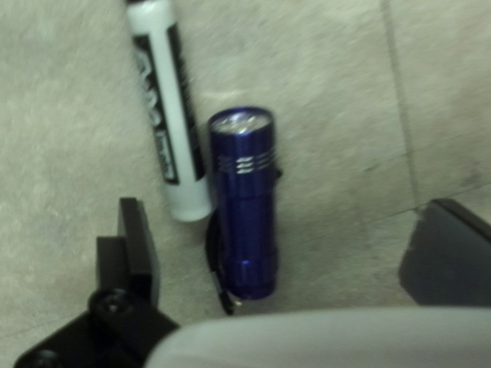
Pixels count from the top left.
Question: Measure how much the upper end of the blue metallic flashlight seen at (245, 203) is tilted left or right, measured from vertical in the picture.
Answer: Left by 2 degrees

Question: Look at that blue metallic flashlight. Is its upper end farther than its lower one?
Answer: No

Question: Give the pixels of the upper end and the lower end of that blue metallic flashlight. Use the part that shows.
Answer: (242, 107) and (249, 299)

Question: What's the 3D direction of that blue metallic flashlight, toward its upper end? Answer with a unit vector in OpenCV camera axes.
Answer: x=-0.03, y=-0.84, z=-0.55

